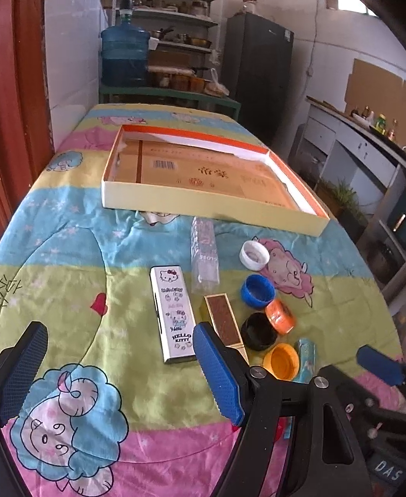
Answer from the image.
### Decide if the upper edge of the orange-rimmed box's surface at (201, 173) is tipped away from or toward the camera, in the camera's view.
away

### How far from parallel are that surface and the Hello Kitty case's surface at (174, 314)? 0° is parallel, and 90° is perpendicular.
2 deg

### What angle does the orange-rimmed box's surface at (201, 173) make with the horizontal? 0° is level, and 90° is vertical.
1 deg

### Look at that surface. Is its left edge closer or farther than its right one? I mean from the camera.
closer

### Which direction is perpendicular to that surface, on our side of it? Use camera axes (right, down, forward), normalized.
(0.27, -0.71, -0.65)

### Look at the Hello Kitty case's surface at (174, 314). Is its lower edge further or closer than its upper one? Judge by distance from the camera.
closer

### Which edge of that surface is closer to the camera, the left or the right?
left

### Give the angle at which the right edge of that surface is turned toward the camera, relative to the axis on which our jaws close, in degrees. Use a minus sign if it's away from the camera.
0

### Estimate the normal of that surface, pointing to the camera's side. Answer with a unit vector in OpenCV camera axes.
(0.26, -0.69, -0.68)

